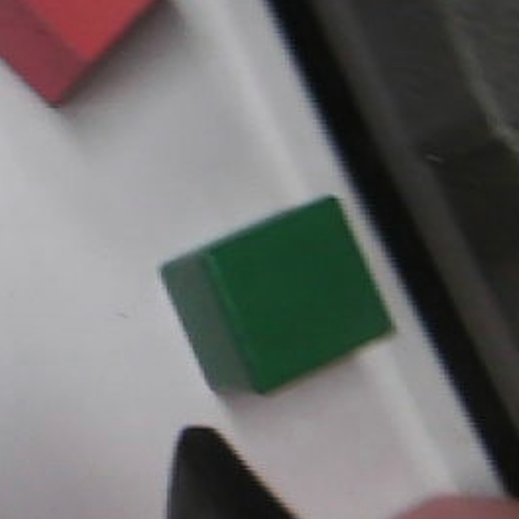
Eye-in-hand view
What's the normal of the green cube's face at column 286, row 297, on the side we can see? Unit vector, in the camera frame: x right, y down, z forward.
[0.34, -0.04, -0.94]
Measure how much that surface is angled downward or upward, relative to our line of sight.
0°
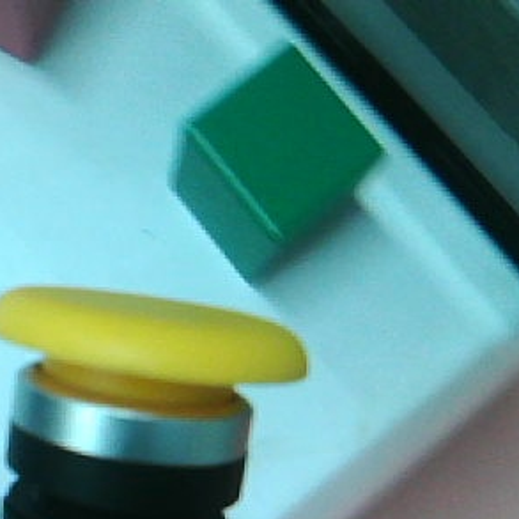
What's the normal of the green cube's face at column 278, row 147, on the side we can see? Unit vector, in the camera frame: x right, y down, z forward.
[0.15, -0.27, -0.95]
